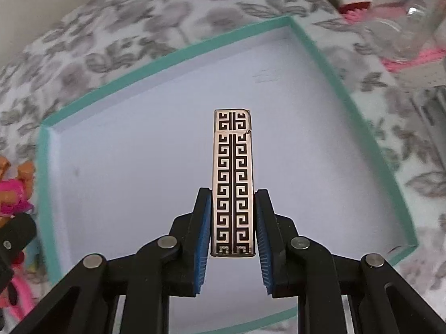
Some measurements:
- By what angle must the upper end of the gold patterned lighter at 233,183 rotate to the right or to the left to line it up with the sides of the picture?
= turn it 2 degrees to the left
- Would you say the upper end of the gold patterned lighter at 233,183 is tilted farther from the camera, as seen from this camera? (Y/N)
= Y
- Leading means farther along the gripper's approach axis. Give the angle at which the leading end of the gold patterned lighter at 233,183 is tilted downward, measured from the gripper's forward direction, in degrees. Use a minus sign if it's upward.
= -40
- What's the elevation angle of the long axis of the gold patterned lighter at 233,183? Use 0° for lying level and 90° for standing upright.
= 11 degrees
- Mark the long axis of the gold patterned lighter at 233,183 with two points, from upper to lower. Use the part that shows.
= 236,108 and 231,256
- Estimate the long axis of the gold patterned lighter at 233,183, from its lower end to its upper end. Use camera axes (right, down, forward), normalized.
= [0.05, -0.89, 0.45]
